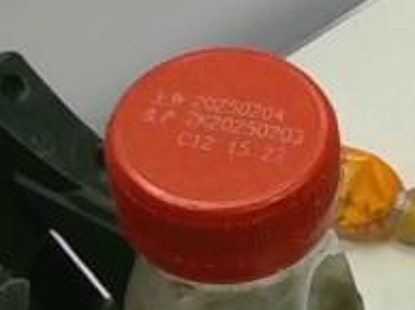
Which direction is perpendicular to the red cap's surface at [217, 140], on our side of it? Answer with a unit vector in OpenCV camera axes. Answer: x=-0.09, y=-0.53, z=-0.84
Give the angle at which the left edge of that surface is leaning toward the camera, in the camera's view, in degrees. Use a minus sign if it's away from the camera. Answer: -5
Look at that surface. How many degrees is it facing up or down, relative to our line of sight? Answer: 33 deg up
